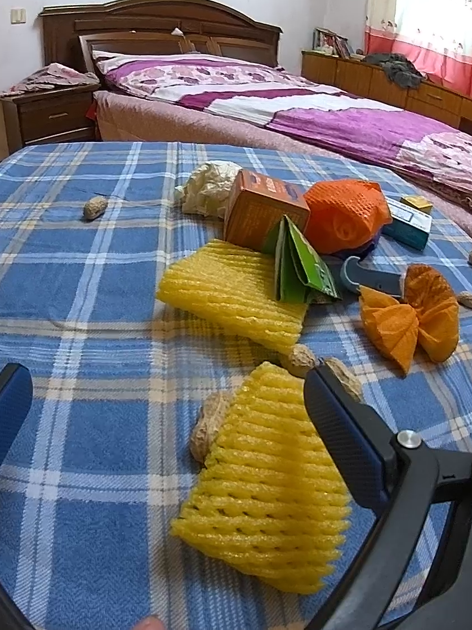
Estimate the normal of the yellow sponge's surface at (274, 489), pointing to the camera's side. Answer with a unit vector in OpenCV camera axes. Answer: x=0.19, y=-0.66, z=-0.73
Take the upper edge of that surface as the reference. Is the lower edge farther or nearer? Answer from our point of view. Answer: Nearer
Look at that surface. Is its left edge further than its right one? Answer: No
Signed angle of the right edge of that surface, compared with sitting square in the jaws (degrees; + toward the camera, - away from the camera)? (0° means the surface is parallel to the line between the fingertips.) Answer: -2
